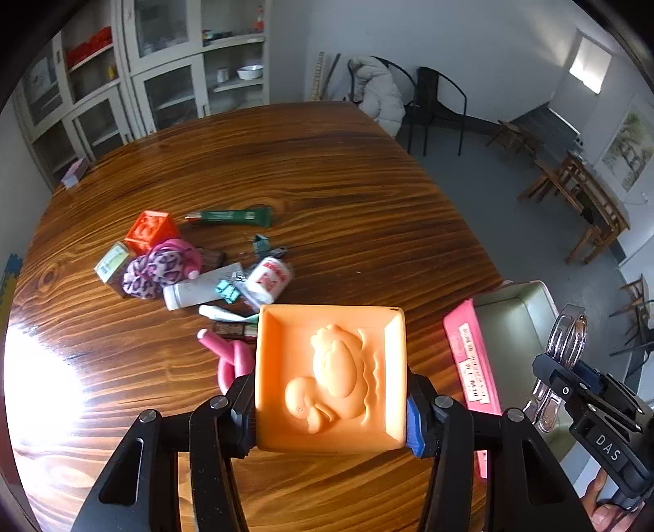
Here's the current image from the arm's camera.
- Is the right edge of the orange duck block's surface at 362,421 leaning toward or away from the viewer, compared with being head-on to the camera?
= Away
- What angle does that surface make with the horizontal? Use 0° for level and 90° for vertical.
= 9 deg
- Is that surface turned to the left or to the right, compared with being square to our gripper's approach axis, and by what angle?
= Right by 7 deg
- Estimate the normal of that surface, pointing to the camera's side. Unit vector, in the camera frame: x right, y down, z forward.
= (0.09, -0.41, -0.91)
